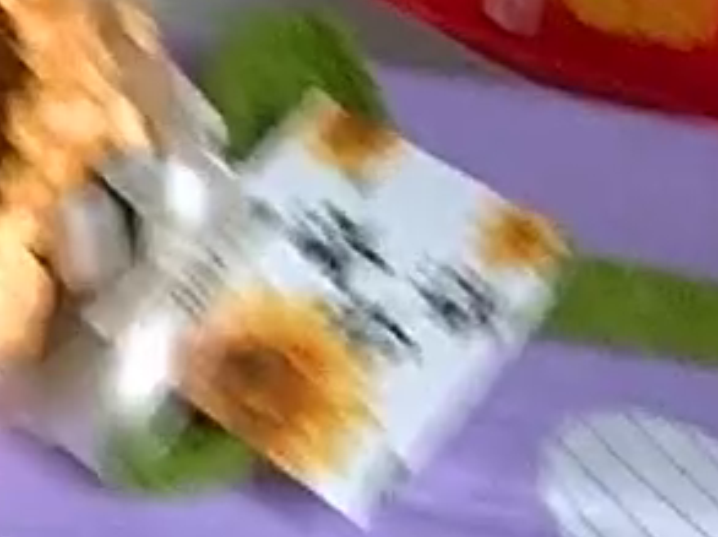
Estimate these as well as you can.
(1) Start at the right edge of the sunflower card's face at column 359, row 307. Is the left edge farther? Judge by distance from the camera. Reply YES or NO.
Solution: NO
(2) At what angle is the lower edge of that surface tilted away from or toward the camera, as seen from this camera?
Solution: 36° toward
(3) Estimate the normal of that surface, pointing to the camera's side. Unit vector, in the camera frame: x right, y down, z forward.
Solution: (0.15, -0.61, -0.78)
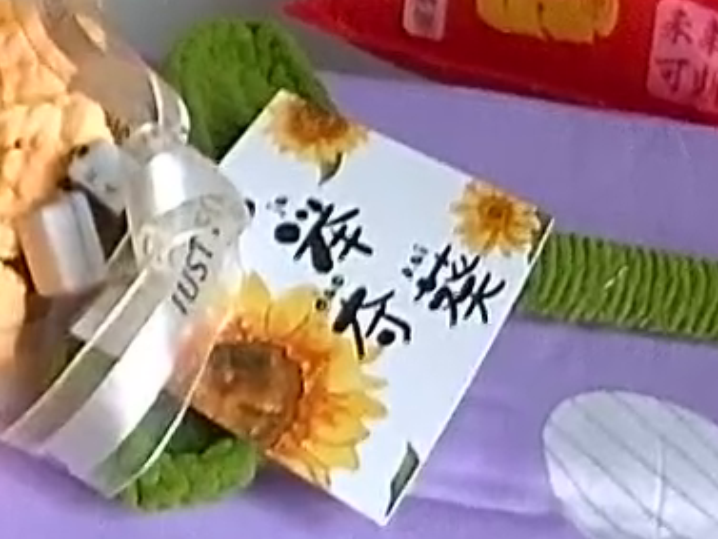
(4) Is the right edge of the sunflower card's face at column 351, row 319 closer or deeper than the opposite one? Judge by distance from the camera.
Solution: deeper
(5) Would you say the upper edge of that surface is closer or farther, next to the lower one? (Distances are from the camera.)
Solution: farther
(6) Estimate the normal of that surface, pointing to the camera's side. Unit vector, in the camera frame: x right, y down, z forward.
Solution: (0.17, -0.64, -0.75)
